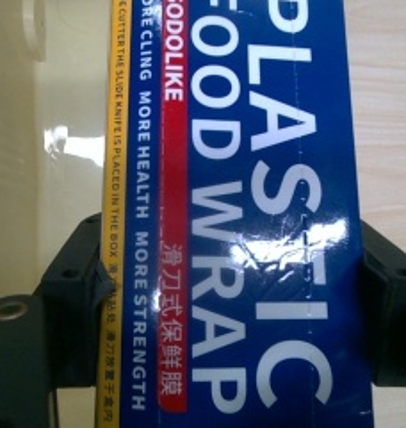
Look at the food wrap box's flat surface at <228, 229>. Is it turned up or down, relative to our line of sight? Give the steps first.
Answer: Normal (right, down, forward): x=0.12, y=-0.19, z=-0.97
Result: Up.
